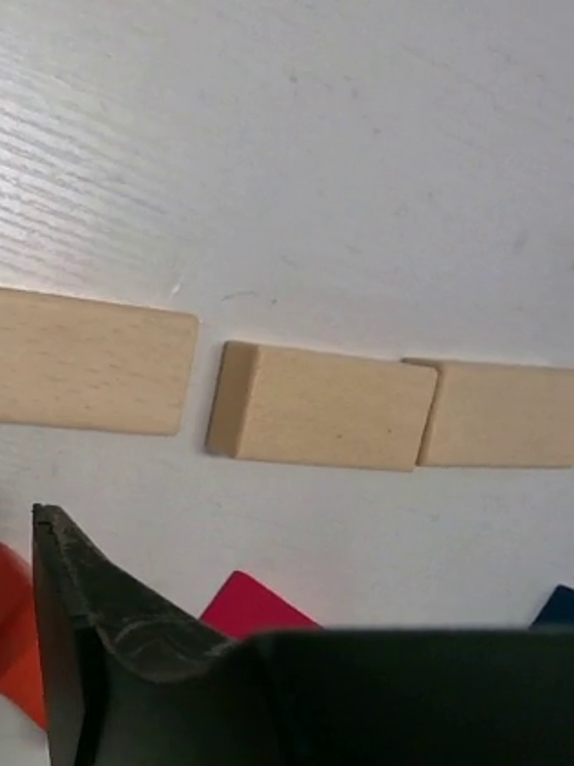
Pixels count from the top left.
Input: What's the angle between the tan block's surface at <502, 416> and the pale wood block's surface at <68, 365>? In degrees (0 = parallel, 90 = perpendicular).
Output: 3 degrees.
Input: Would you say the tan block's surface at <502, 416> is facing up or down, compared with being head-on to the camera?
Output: Down.
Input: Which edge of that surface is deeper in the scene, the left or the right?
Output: The right edge.
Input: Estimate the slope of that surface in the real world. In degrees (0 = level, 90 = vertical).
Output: 1 degree.
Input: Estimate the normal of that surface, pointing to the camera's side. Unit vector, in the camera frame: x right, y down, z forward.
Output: [0.61, 0.16, -0.78]
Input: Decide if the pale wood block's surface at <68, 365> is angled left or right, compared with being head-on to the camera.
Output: Right.
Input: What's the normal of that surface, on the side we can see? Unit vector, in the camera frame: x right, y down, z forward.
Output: [0.58, 0.14, -0.80]
